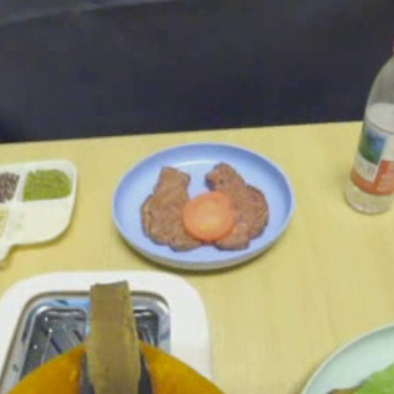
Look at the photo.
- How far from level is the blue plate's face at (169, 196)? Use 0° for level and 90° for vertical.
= 4°
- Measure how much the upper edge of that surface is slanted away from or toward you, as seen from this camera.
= away by 46°
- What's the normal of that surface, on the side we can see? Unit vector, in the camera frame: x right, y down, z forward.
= (-0.04, -0.71, -0.70)
